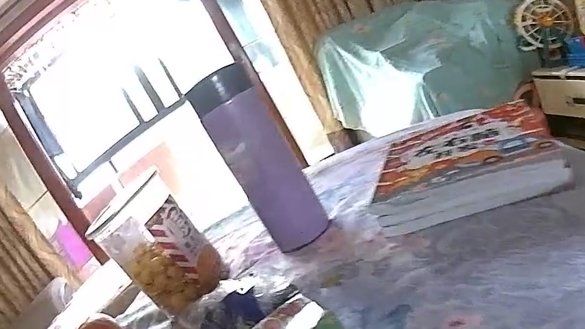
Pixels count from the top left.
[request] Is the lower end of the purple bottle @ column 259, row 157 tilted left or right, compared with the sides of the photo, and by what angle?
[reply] 29° right
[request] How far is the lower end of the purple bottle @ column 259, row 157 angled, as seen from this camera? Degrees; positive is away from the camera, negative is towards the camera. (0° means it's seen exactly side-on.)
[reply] 6
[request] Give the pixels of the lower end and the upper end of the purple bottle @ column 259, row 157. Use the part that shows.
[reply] column 307, row 243 and column 213, row 72
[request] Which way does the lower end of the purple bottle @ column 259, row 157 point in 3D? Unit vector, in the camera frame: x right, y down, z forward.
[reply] x=0.46, y=0.87, z=0.16
